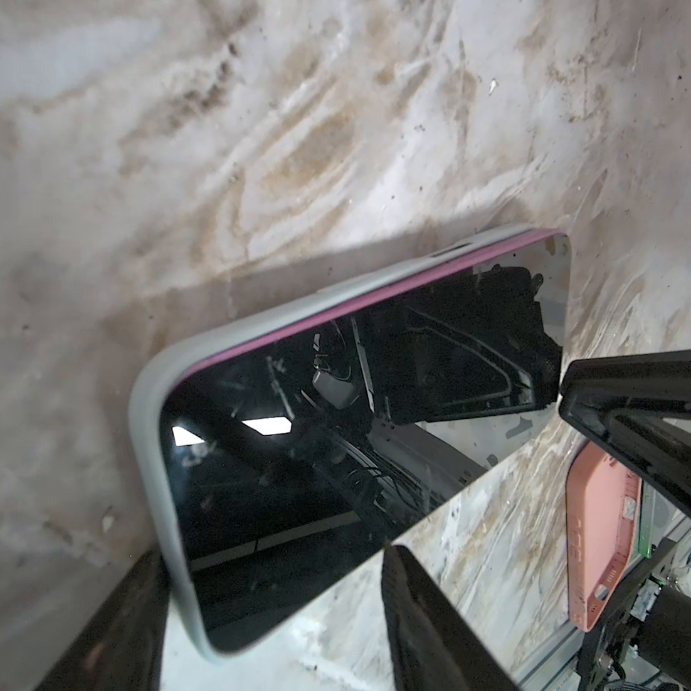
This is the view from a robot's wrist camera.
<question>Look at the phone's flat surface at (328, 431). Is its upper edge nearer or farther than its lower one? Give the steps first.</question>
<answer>Normal (right, down, forward): x=0.66, y=0.23, z=-0.72
Result: Nearer.</answer>
